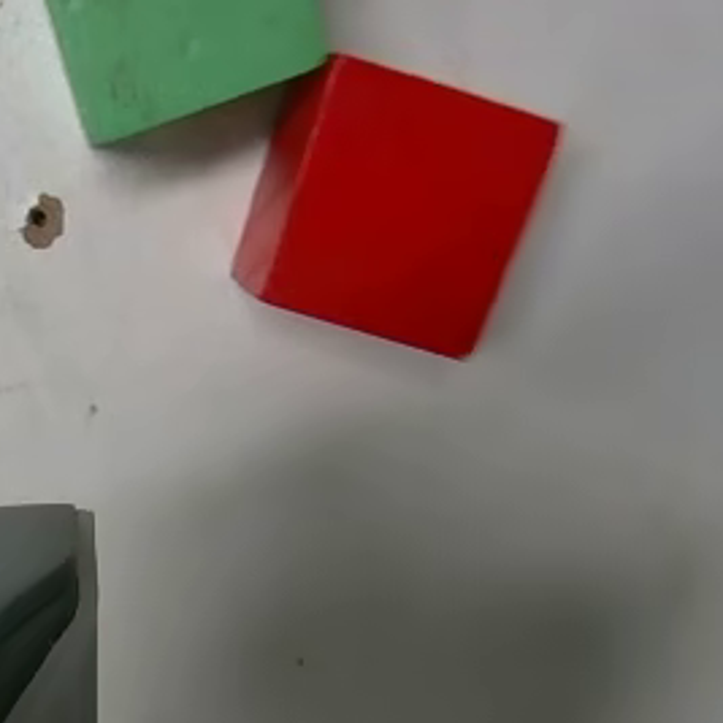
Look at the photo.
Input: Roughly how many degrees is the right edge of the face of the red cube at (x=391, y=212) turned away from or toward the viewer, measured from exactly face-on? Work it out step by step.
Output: Normal (right, down, forward): [0.28, 0.19, -0.94]
Result: 18 degrees away.
